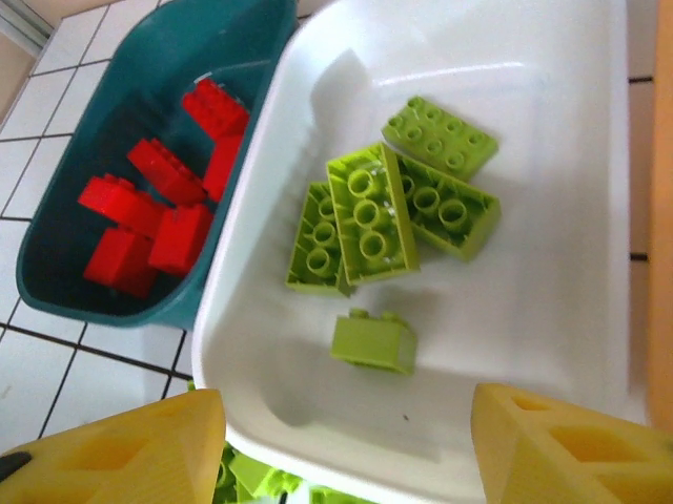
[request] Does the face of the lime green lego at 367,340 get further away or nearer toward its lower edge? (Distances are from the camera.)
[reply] Nearer
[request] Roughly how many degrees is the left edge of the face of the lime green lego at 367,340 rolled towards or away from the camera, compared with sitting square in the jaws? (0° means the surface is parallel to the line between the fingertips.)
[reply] Away by 23 deg
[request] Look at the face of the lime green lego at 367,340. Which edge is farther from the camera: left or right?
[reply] Left
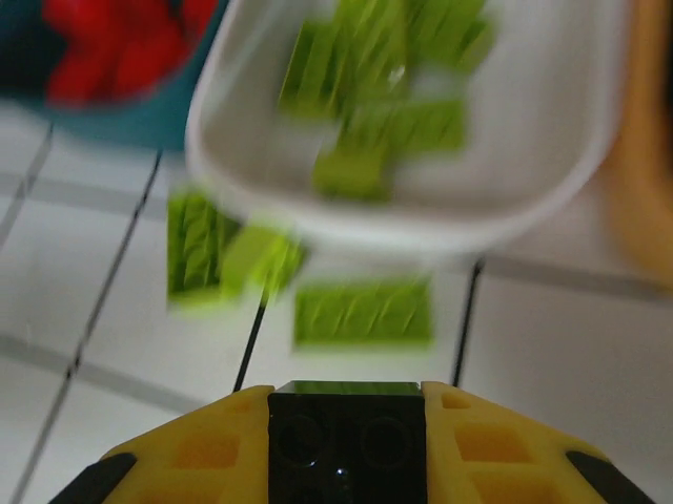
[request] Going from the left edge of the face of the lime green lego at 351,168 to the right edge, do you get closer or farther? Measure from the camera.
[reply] Closer
